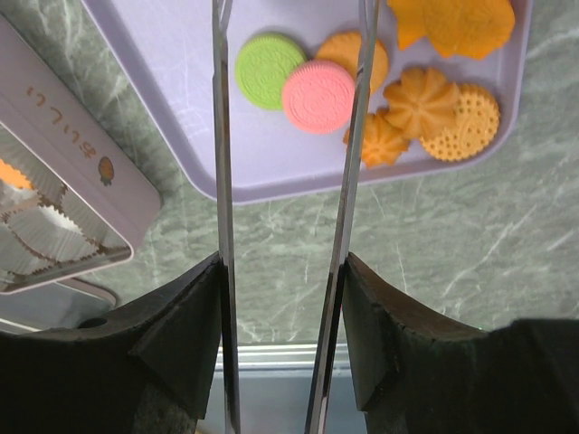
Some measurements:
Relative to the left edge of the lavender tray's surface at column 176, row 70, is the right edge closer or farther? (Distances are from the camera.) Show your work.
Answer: Normal (right, down, forward): x=-0.09, y=0.69, z=-0.72
Result: Closer
